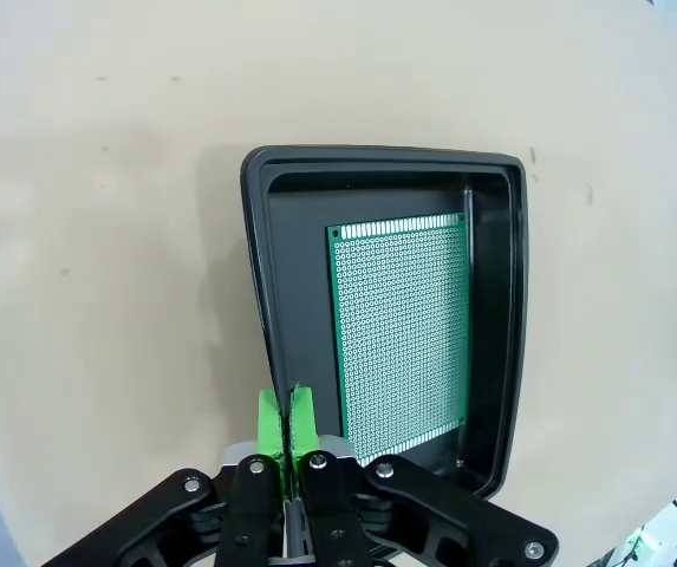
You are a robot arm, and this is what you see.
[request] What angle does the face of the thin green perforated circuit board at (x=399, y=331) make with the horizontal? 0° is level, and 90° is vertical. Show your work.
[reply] Normal (right, down, forward): (0.44, 0.15, -0.88)
Up: (0.32, 0.18, -0.93)
Result: 7°.
